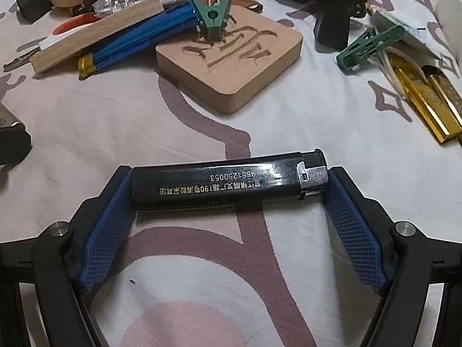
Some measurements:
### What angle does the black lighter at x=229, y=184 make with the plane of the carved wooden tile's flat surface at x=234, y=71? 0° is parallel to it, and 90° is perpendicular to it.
1 deg

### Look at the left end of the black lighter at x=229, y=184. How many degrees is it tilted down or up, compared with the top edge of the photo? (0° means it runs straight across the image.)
down by 7 deg

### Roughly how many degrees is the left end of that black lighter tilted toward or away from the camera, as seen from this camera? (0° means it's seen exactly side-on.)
toward by 3 deg

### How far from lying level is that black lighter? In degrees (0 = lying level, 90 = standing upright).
3 deg

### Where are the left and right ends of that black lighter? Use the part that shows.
x=129, y=192 and x=328, y=168

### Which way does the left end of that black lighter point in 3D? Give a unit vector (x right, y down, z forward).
x=-0.99, y=0.12, z=-0.06

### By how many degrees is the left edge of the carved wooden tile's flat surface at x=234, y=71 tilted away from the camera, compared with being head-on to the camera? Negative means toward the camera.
-2

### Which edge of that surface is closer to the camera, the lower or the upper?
lower

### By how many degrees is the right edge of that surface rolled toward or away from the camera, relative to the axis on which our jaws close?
away by 1 deg

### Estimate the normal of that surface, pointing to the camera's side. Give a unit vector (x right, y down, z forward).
x=0.01, y=-0.48, z=-0.88

